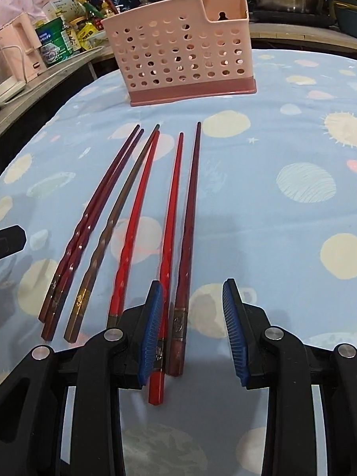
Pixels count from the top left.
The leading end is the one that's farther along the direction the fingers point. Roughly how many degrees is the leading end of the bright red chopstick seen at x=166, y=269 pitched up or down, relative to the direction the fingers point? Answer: 39° up.
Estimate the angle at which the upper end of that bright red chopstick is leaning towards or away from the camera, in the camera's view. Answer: 36° away.
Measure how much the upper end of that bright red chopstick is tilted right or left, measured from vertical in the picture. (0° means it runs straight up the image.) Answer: 5° right.
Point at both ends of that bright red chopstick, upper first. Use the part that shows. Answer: x=180, y=132 and x=158, y=405
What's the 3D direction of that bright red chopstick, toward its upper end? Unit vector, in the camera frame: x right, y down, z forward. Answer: (0.05, -0.84, 0.55)
